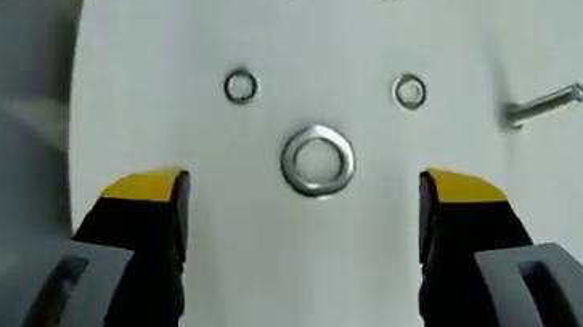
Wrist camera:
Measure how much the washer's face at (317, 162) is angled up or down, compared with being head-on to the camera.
up by 1 degree

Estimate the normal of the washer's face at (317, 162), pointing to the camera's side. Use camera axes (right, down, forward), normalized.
x=-0.04, y=-0.01, z=-1.00

